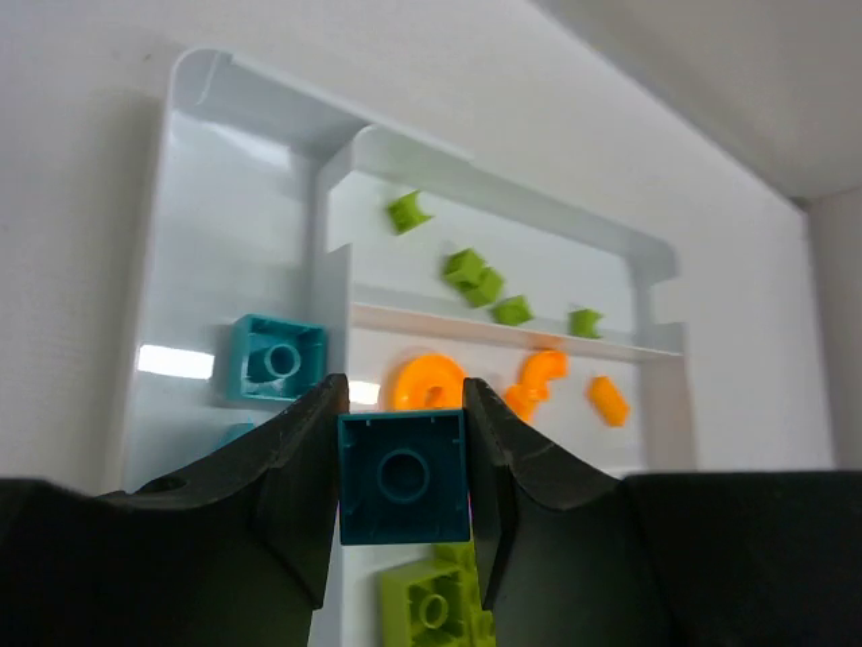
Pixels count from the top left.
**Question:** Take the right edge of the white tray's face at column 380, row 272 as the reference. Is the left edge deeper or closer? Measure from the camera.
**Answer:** closer

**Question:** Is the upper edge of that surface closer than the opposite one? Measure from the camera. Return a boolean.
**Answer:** false

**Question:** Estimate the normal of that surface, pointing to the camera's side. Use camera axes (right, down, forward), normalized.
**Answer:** (0.58, -0.16, -0.80)

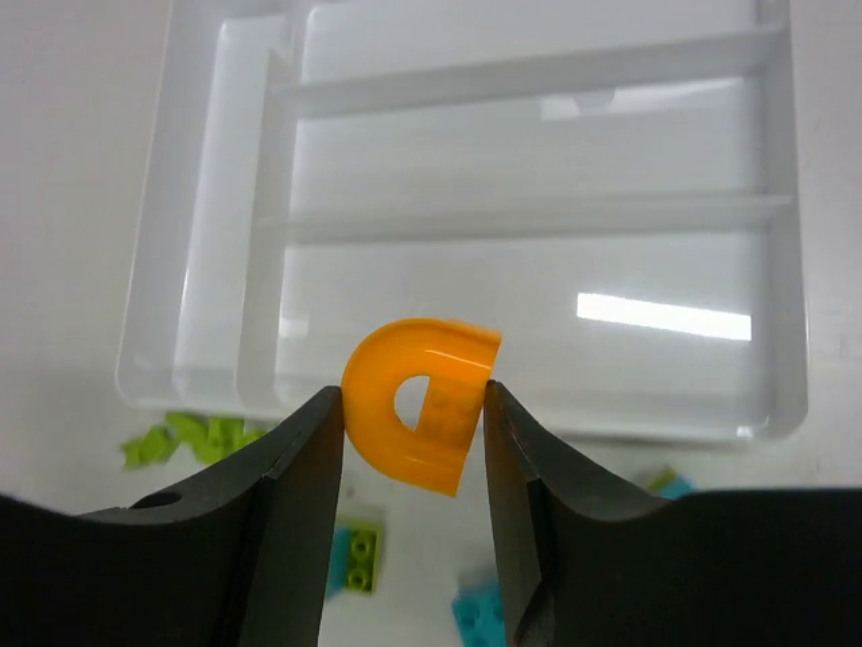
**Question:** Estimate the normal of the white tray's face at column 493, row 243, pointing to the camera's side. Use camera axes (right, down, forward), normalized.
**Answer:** (-0.28, -0.14, -0.95)

